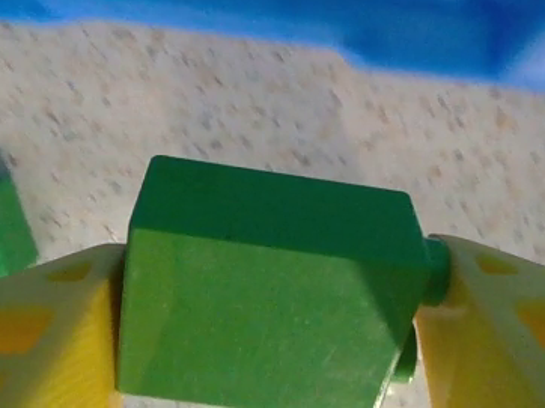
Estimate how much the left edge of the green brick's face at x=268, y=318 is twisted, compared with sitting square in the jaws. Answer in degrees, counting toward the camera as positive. 0
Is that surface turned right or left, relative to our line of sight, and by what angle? 0 degrees.
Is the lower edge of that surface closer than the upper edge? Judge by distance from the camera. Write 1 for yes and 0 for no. 0
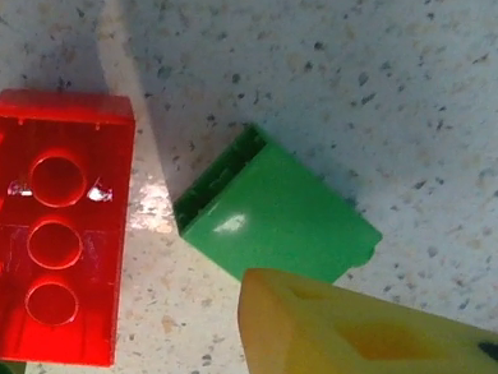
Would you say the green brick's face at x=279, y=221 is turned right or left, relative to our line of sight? Right.
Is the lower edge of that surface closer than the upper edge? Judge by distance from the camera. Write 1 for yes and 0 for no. 0
